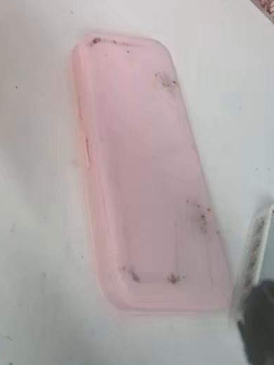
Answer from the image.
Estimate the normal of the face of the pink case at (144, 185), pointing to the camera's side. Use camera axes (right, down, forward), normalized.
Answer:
[0.46, -0.37, -0.81]
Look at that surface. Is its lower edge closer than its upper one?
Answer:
yes
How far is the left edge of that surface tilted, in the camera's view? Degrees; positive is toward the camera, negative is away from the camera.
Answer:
30
